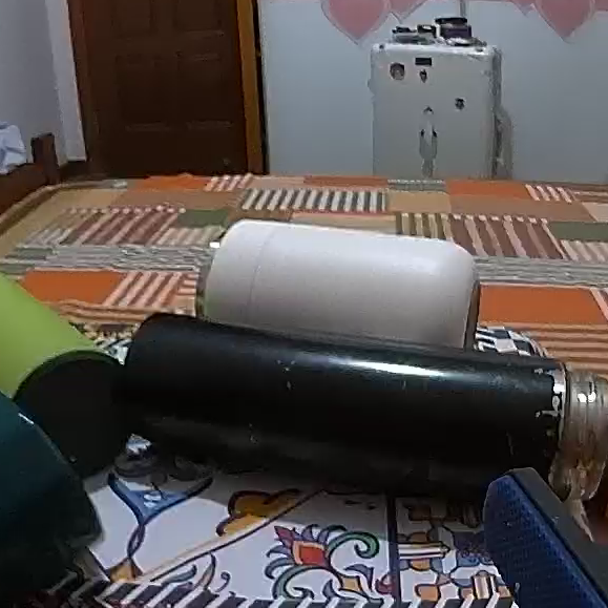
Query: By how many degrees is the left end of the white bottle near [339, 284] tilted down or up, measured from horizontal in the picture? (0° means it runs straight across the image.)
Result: Up by 7°.
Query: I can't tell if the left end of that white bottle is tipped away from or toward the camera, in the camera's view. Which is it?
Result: Away.
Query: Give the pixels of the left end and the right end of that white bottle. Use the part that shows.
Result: [199, 266] and [478, 302]
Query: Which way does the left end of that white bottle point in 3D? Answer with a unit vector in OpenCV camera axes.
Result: x=-0.94, y=-0.13, z=0.32
